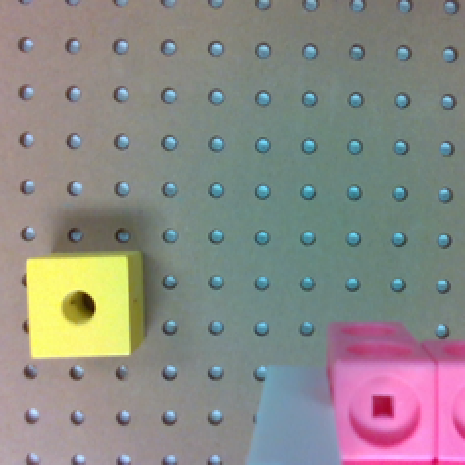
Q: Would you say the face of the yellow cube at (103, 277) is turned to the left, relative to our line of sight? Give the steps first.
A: Normal (right, down, forward): x=-0.09, y=0.08, z=-0.99
Result: yes
